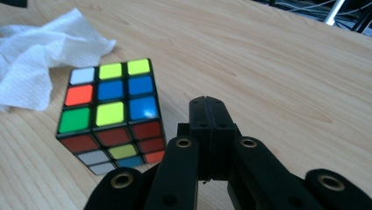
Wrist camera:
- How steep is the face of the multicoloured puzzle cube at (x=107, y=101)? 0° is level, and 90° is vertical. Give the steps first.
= Normal (right, down, forward): x=0.01, y=-0.64, z=-0.77
Up: x=0.01, y=-0.63, z=-0.77
Result: 0°
